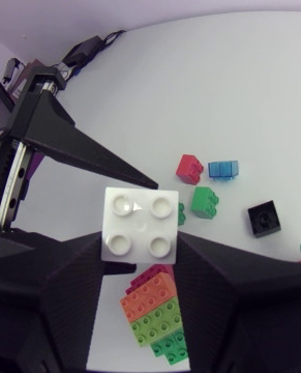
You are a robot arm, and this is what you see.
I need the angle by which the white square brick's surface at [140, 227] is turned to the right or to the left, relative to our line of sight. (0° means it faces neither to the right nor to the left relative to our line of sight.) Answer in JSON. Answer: {"direction": "right", "degrees": 4}
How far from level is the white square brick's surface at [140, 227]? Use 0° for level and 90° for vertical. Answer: 47 degrees
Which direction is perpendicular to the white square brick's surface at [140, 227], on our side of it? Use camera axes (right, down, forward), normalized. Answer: (0.12, -0.09, -0.99)
